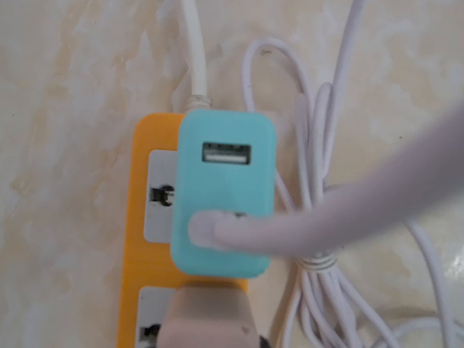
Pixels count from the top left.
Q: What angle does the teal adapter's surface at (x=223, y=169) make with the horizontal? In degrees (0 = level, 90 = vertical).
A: 2°
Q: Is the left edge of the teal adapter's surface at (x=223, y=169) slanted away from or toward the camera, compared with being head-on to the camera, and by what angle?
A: 0°
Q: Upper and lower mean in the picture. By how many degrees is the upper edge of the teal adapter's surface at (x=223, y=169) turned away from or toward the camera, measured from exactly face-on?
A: away by 6°
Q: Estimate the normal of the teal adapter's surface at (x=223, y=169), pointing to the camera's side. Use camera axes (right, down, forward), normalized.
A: (0.02, -0.09, -1.00)
